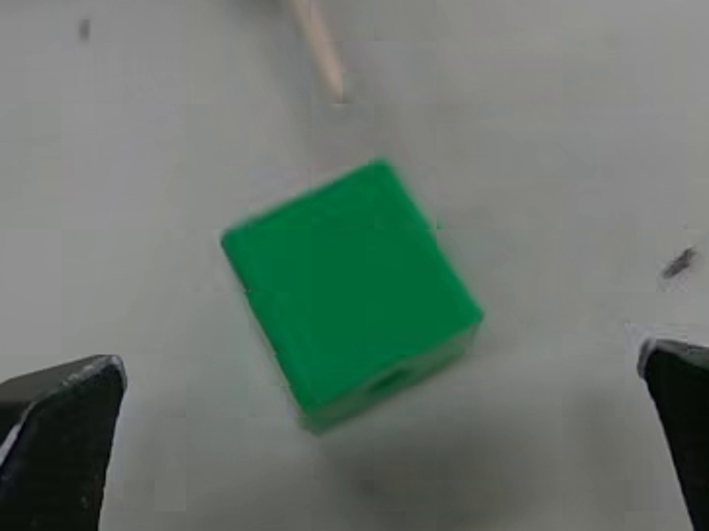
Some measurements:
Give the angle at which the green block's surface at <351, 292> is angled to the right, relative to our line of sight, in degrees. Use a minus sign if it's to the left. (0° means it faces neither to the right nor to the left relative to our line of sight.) 1
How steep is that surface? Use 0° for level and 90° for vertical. 1°
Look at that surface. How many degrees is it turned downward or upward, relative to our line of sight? 19° up
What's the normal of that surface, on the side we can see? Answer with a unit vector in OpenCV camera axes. (0.02, -0.37, -0.93)
